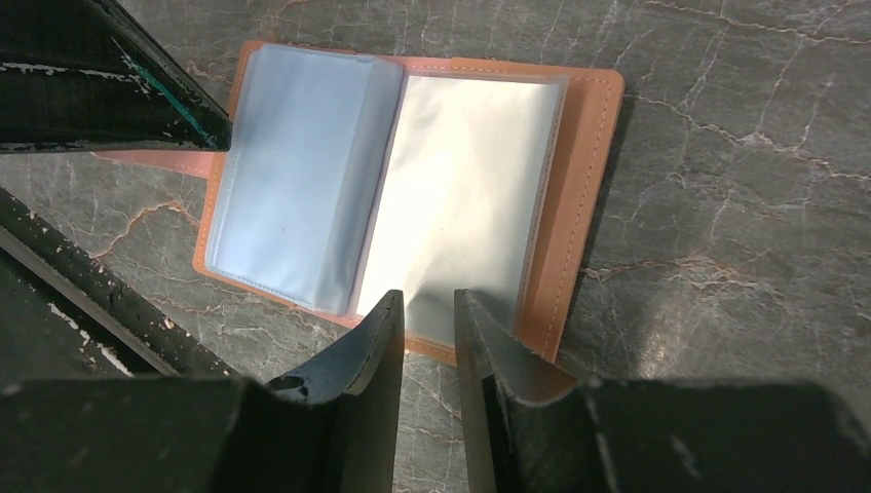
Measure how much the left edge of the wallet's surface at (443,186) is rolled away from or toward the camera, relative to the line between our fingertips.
away from the camera by 17°
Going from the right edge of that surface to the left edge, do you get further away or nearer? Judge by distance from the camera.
further away
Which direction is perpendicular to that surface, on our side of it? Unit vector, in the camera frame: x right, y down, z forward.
(-0.29, -0.02, -0.96)
